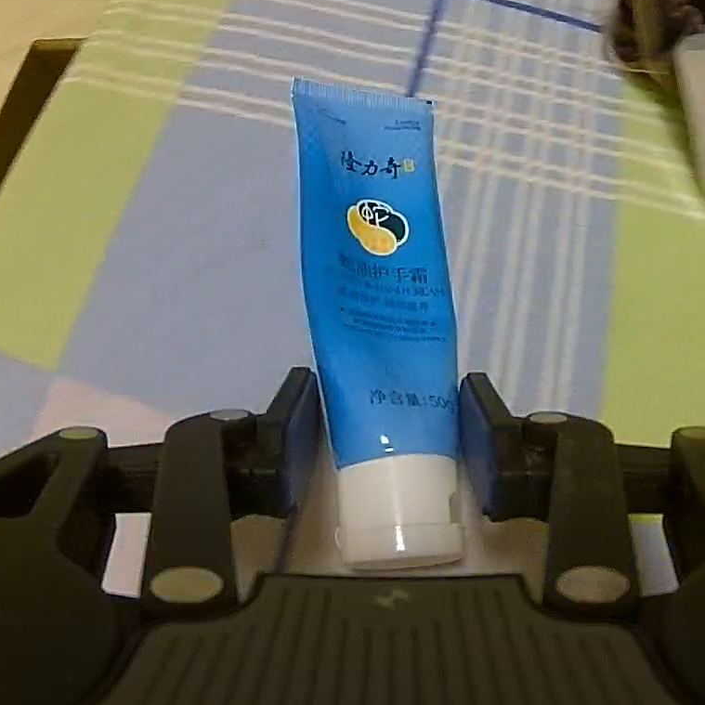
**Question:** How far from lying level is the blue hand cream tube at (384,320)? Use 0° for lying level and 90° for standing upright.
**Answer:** 5 deg

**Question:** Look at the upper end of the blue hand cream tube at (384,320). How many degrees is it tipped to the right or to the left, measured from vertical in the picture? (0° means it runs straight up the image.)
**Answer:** left by 5 deg

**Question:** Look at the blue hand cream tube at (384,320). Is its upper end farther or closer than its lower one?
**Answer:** farther

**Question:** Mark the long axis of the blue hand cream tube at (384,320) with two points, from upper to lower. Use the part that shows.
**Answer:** (362,72) and (407,566)

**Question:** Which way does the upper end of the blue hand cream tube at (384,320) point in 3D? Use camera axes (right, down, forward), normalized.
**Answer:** x=-0.08, y=-0.98, z=0.19

